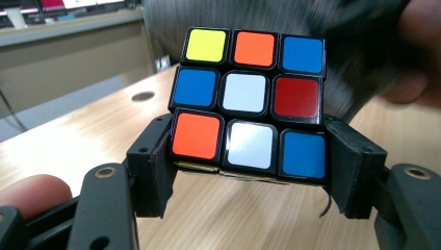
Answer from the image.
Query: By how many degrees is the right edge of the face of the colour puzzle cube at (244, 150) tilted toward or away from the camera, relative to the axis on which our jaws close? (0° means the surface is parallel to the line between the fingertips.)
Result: 1 degree toward the camera
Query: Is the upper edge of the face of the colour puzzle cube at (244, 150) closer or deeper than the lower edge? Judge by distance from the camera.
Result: deeper
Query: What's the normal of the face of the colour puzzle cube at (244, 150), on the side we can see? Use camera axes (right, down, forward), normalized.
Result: (-0.01, -0.25, -0.97)
